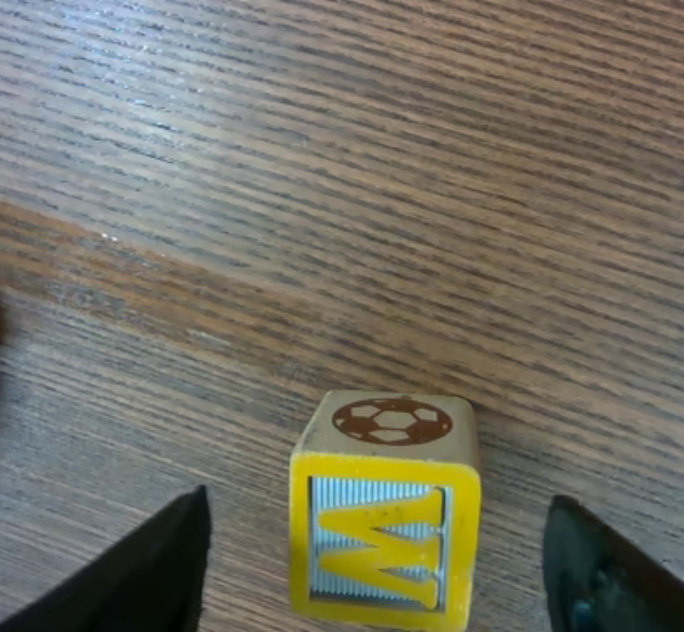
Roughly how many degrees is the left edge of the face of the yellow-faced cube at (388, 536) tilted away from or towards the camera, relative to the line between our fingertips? 6° away.
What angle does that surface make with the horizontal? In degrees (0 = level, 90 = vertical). 1°.
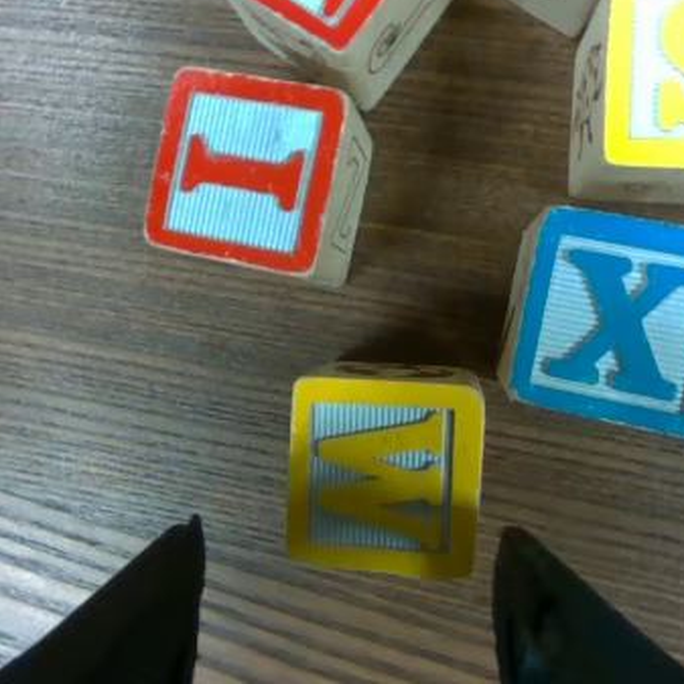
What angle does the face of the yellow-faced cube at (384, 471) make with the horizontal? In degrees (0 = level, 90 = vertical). 1°.
